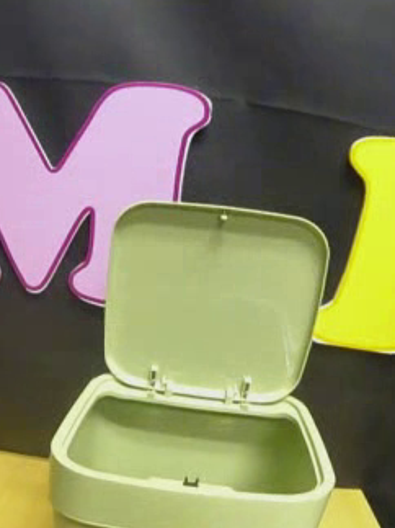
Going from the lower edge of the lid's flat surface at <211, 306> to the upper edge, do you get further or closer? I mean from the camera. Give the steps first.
Normal (right, down, forward): (-0.03, 0.26, -0.97)
Result: closer
